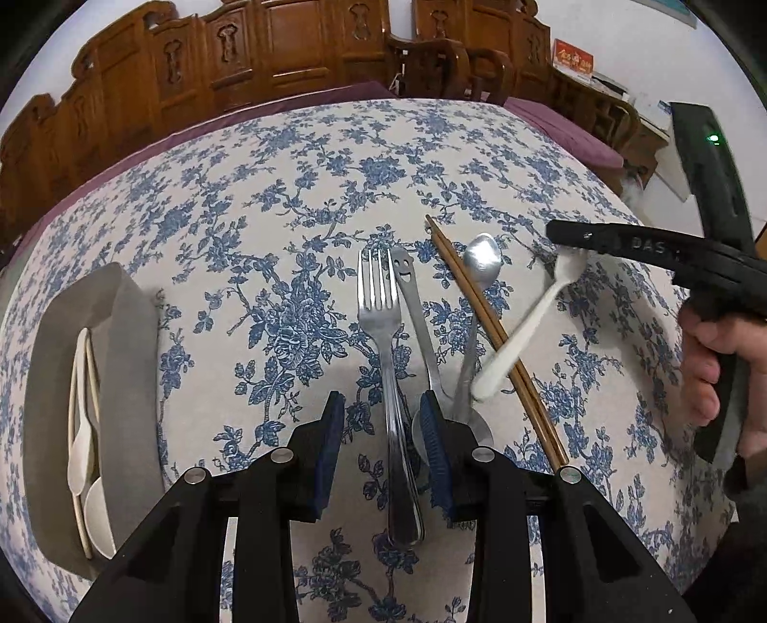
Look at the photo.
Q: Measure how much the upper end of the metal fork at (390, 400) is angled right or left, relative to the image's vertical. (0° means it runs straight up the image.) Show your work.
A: Ends: upper (372, 249); lower (409, 548)
Result: 7 degrees left.
